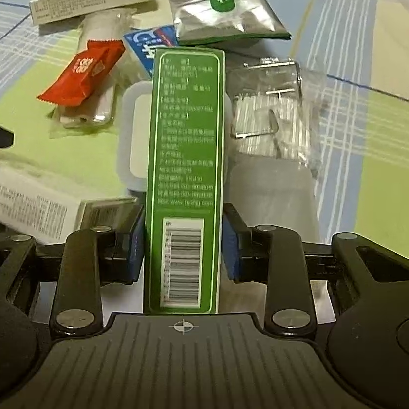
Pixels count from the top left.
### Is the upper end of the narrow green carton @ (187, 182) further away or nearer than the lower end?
further away

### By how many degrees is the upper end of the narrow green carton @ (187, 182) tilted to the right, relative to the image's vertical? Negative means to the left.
2

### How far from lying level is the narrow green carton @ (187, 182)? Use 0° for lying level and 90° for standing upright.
24°

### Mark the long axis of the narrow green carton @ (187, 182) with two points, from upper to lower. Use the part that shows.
(191, 47) and (182, 315)

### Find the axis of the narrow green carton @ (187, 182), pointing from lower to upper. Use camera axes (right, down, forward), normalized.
x=0.02, y=-1.00, z=0.07

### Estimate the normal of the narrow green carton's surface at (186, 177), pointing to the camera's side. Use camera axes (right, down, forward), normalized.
x=0.05, y=-0.08, z=-1.00

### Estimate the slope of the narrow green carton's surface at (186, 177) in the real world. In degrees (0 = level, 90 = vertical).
24°

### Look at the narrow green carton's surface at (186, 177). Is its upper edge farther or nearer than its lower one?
farther

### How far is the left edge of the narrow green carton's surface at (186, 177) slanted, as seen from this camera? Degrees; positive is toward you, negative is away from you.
0

